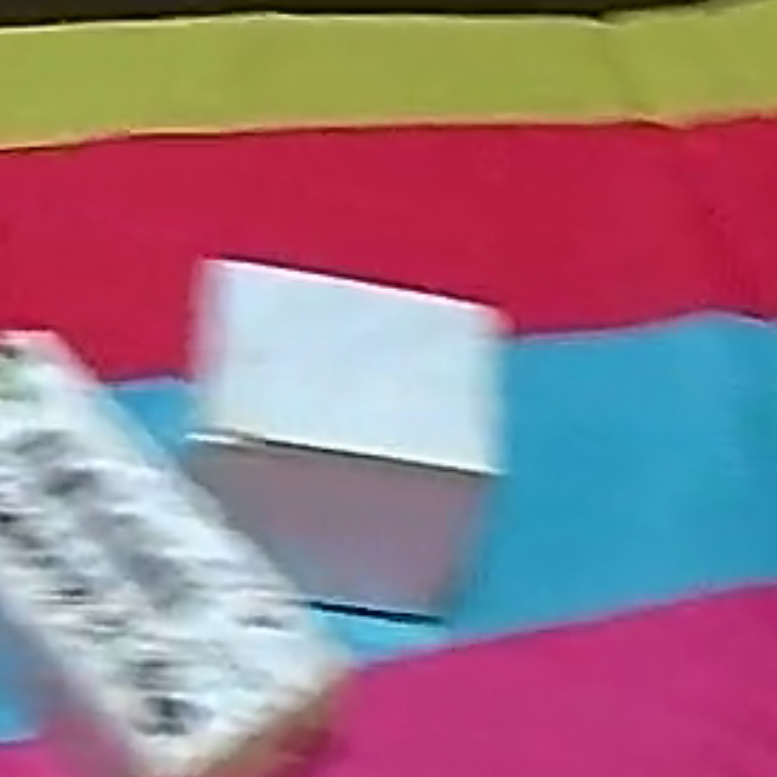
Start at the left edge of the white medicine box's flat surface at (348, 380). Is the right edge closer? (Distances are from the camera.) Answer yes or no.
No
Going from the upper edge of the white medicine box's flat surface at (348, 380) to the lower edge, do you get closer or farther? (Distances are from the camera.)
Closer
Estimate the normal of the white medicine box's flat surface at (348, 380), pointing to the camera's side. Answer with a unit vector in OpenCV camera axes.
x=0.24, y=-0.68, z=-0.69
